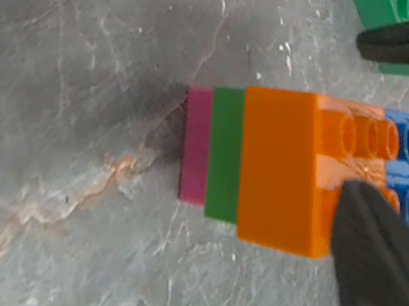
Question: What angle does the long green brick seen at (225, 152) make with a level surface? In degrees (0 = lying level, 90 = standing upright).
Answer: 8 degrees.

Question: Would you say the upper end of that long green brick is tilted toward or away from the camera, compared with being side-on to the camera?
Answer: Toward the camera.

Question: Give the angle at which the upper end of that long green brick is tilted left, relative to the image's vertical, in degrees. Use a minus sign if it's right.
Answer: -3

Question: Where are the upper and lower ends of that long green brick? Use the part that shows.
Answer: (229, 88) and (221, 221)

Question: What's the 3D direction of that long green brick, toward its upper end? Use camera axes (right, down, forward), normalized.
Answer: (0.09, -0.94, -0.33)

